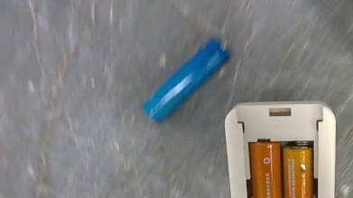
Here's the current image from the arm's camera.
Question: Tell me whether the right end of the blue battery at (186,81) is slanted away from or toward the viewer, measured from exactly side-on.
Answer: toward the viewer

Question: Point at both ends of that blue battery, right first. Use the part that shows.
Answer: (224,46) and (149,115)

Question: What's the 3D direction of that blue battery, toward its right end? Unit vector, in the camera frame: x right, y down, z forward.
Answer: (0.71, -0.66, -0.24)

